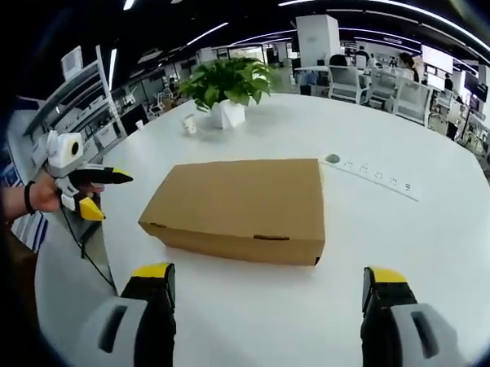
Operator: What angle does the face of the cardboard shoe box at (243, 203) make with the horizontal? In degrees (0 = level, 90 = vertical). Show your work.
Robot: Normal (right, down, forward): [-0.22, -0.74, -0.64]
Up: [-0.22, -0.73, -0.64]
Result: 1 degree
